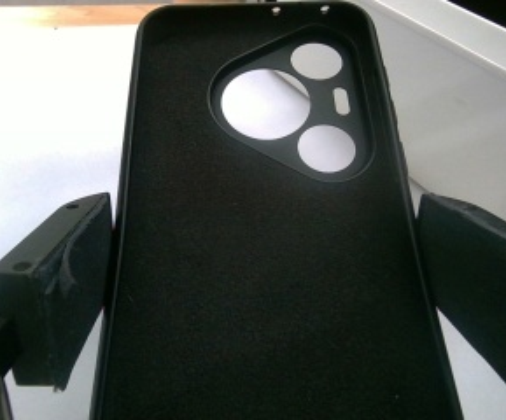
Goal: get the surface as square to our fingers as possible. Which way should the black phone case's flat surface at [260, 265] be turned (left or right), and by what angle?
Turn it right by 1°
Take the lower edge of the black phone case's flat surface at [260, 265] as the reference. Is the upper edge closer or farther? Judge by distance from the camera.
Farther
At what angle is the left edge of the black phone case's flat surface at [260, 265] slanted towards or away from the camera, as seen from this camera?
Towards by 5°
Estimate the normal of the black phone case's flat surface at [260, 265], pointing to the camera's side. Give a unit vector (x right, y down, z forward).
(0.06, -0.43, -0.90)
